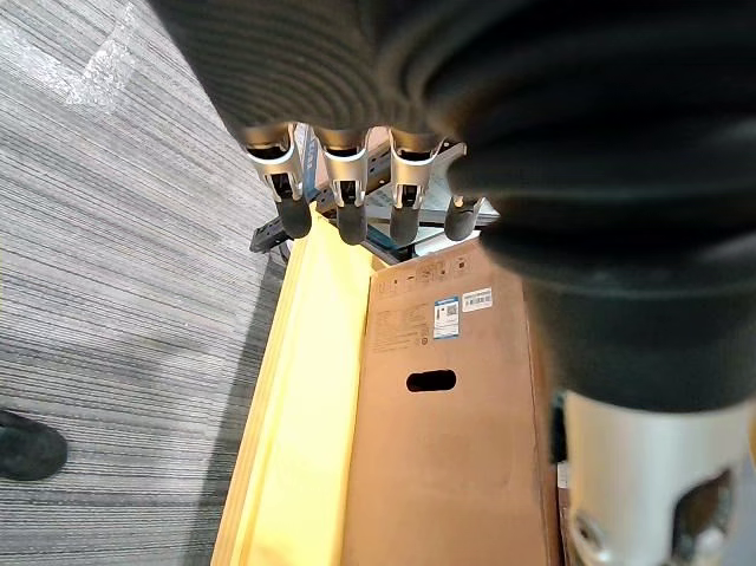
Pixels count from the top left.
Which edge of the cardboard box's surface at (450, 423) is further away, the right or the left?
The left edge

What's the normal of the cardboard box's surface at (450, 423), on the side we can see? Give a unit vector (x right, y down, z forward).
x=-0.65, y=-0.40, z=-0.65

